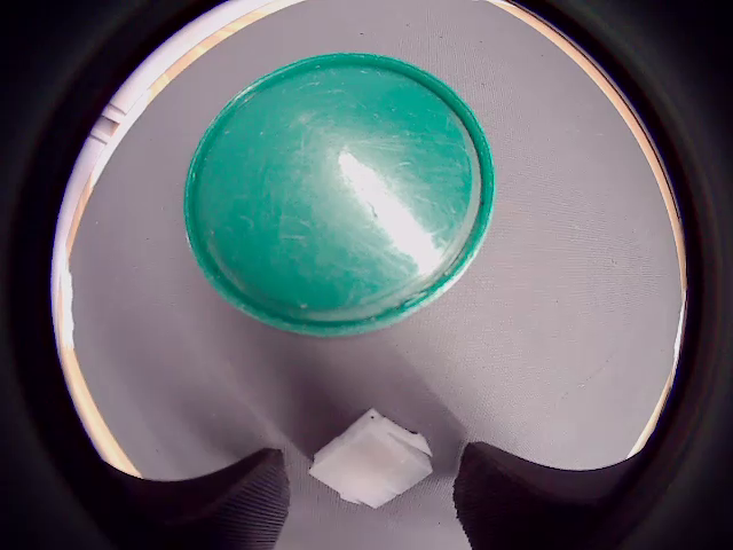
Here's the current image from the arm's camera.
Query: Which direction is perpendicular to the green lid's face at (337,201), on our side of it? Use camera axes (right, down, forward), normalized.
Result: (0.01, -0.03, -1.00)
